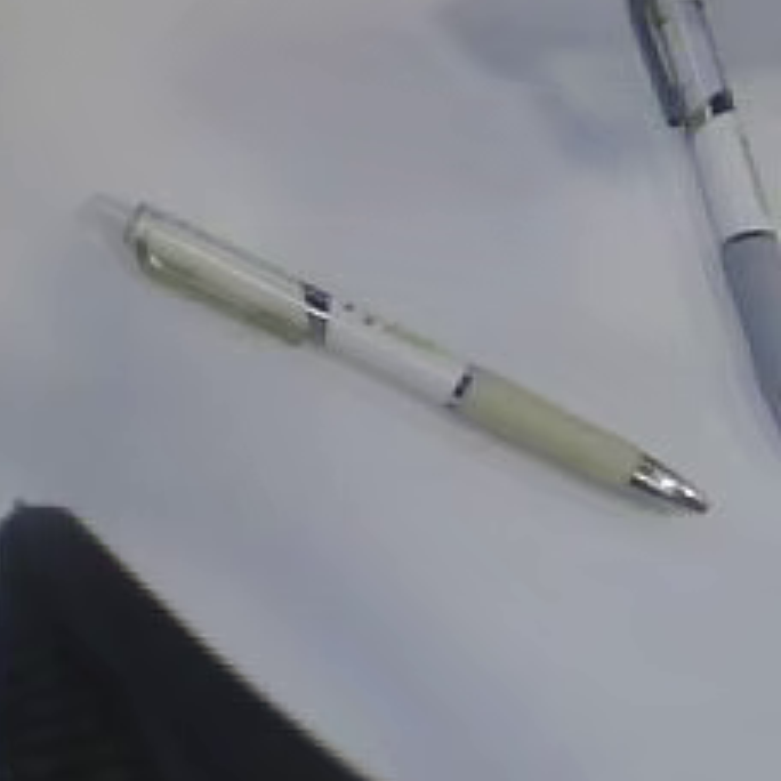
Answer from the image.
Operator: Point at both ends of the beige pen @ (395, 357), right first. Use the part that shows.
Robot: (708, 506) and (123, 227)
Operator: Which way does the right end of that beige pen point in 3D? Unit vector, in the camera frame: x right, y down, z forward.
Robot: [0.89, 0.45, -0.01]
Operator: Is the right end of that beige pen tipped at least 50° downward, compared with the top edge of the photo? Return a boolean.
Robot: False
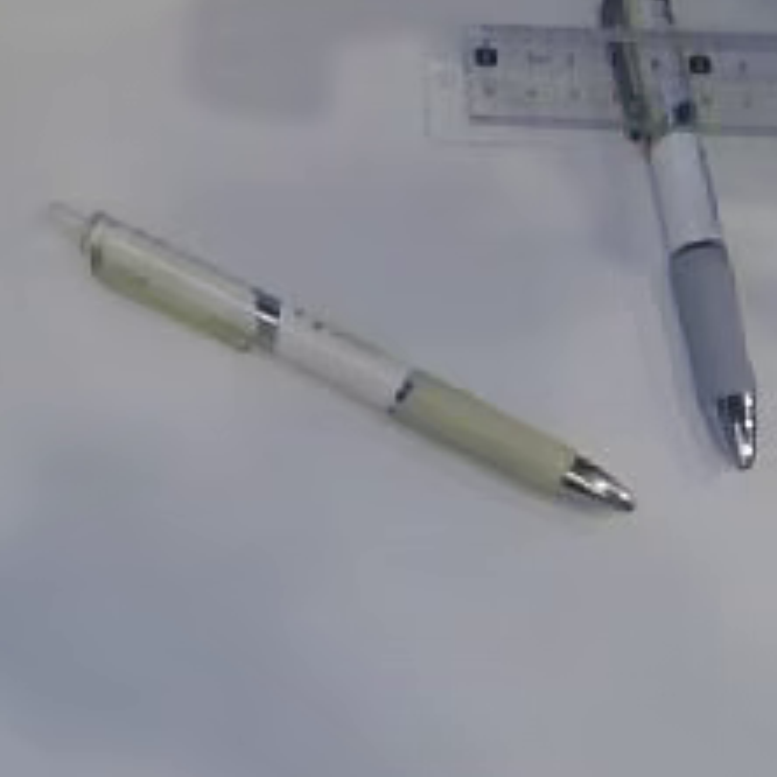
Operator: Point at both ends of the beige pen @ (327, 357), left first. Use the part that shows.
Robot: (51, 220) and (634, 507)
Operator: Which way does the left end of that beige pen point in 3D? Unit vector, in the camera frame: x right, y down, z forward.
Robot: [-0.88, -0.48, 0.02]
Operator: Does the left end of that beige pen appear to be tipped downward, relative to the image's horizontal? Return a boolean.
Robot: False
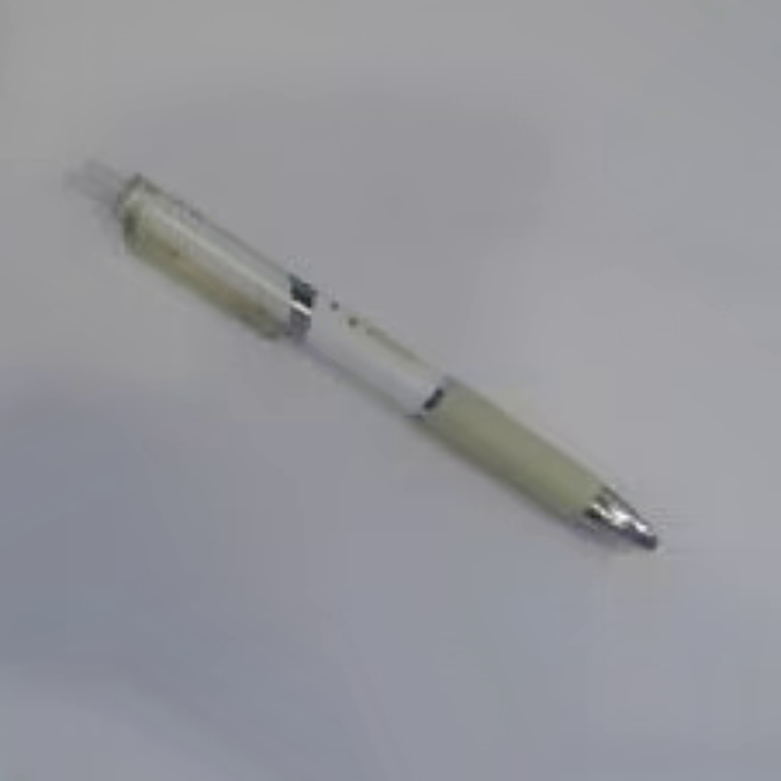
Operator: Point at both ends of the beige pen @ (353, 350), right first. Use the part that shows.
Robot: (658, 544) and (79, 175)
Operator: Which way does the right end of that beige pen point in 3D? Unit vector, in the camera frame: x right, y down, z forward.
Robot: [0.82, 0.58, 0.00]
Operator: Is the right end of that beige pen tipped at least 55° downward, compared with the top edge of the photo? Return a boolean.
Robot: False
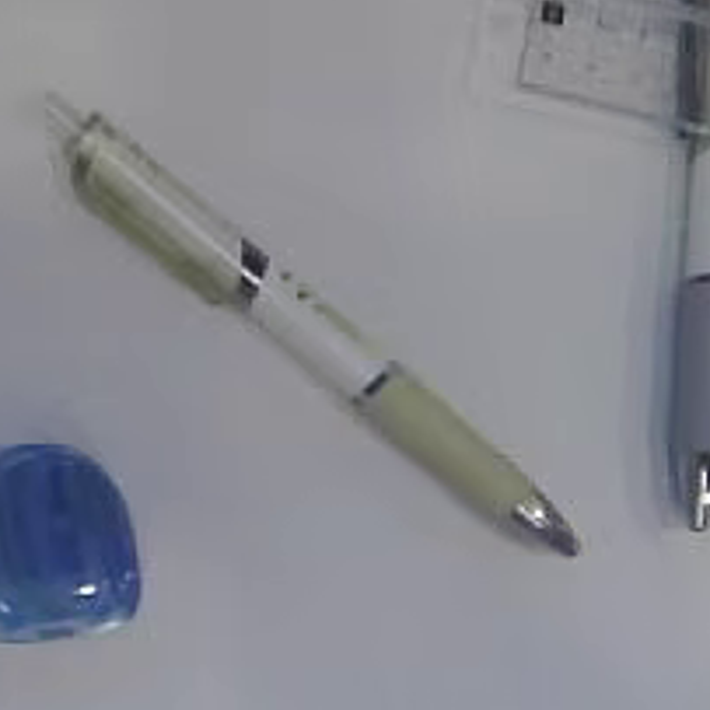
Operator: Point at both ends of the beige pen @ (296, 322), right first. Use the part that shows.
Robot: (578, 551) and (37, 112)
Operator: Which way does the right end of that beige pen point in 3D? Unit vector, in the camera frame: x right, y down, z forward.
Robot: [0.74, 0.66, 0.10]
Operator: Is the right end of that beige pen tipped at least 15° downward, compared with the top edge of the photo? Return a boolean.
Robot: True
